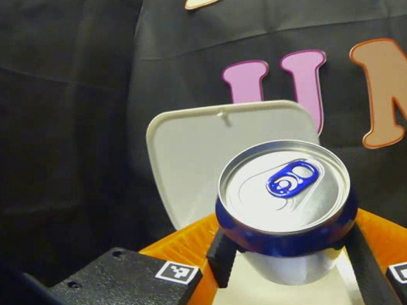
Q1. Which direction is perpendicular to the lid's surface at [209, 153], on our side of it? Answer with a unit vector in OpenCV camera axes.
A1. x=-0.34, y=0.29, z=-0.89

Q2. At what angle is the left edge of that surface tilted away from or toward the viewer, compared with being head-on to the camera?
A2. Away by 20 degrees.

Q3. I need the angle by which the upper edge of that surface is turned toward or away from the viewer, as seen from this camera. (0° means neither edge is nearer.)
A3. Toward by 18 degrees.

